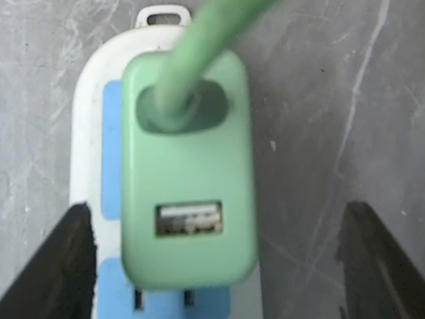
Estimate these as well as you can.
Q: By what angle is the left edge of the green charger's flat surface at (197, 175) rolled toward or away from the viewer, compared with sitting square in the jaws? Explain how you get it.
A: Normal (right, down, forward): [0.05, 0.14, -0.99]
Line between the fingertips: [1.00, 0.00, 0.00]
Result: 3 degrees toward
